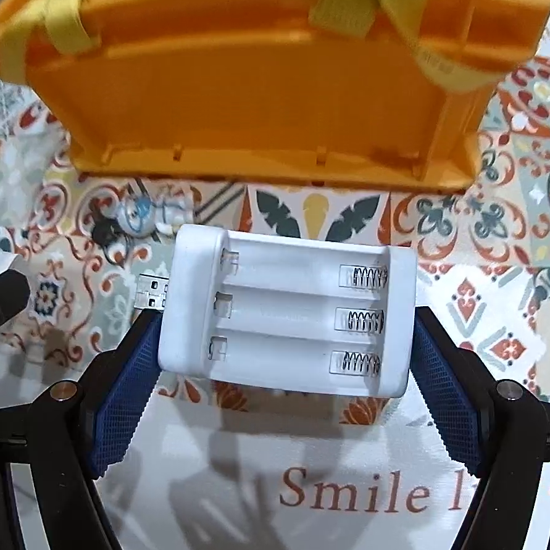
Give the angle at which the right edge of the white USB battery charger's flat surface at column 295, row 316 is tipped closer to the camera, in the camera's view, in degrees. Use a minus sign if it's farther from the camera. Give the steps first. Normal (right, down, forward): (0.04, -0.13, -0.99)
Result: -5
